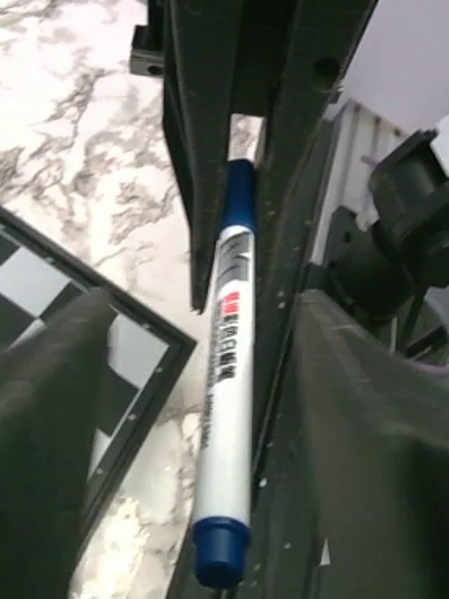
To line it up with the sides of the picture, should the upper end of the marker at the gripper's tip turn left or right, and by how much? Turn it left by 3 degrees.
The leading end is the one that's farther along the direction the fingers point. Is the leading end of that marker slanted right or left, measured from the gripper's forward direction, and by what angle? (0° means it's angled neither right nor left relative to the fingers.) Right by 2 degrees.
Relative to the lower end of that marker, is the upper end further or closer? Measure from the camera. Further.
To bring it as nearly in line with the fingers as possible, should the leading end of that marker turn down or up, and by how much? Turn it up by 17 degrees.
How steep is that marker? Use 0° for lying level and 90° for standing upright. 11 degrees.
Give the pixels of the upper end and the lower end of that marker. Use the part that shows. column 241, row 159 and column 218, row 589
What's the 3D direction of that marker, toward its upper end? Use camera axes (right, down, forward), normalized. x=0.05, y=-0.63, z=0.77
